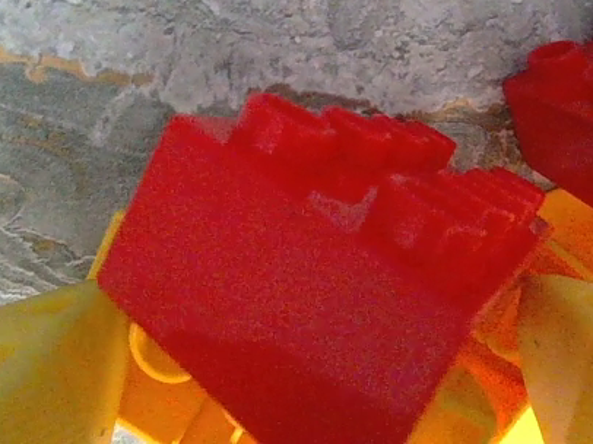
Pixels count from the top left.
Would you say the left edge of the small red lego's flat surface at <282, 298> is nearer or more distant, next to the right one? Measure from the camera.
more distant
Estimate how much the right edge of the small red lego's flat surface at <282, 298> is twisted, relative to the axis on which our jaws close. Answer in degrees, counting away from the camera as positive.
-18
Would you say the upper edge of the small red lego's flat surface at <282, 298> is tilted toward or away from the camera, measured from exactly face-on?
toward
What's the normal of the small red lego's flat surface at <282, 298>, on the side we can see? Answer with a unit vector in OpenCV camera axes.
(-0.35, 0.21, -0.91)
